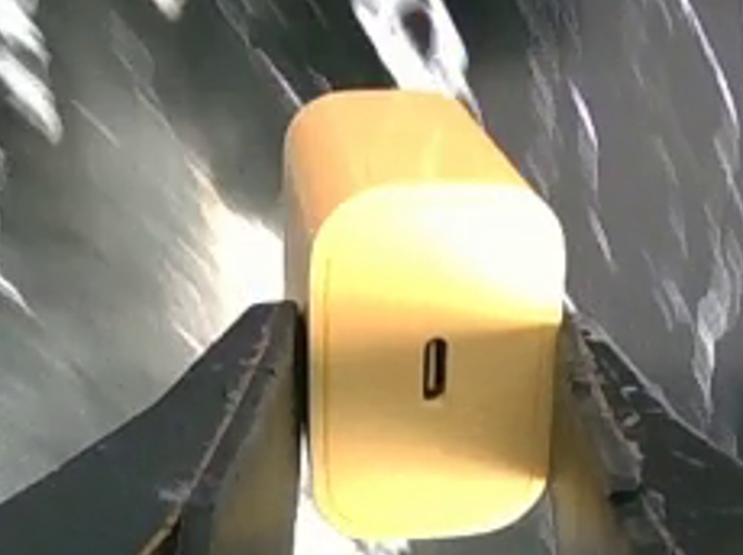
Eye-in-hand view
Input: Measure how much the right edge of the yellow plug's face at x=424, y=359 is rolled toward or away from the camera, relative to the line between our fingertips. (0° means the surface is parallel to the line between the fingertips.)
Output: 10° away from the camera
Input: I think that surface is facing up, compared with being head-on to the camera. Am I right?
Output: no
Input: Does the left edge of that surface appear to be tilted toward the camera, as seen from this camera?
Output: yes
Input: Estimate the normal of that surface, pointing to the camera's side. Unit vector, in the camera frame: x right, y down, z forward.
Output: x=0.12, y=0.31, z=-0.94
